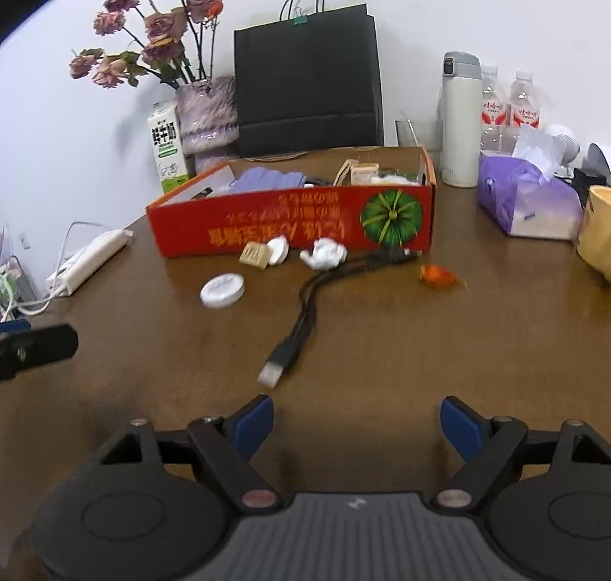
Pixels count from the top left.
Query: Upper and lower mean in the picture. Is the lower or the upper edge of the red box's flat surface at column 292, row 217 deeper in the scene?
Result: the lower edge
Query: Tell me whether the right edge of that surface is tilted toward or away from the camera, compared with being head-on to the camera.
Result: toward the camera
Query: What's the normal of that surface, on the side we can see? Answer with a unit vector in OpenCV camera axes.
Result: x=-0.24, y=0.60, z=-0.76
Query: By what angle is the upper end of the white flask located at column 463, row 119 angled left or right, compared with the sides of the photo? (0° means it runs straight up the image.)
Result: right by 1 degree
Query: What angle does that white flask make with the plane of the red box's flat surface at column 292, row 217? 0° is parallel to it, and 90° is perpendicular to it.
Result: 2 degrees
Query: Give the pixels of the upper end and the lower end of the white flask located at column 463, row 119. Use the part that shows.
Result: column 462, row 52 and column 460, row 187
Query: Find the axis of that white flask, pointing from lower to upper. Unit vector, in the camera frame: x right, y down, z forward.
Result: x=-0.16, y=-0.81, z=-0.56
